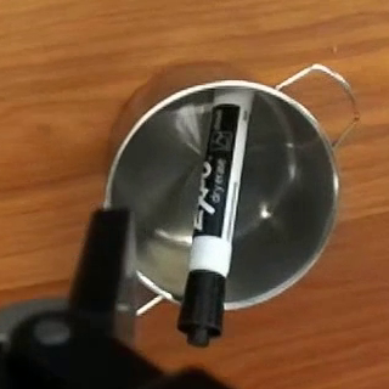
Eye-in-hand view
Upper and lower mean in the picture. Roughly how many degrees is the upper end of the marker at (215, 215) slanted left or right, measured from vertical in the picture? right by 8 degrees
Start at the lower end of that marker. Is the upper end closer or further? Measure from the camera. further
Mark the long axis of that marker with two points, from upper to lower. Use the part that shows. (233, 87) and (197, 346)
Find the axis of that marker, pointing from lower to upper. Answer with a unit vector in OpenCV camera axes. x=0.14, y=-0.93, z=0.33
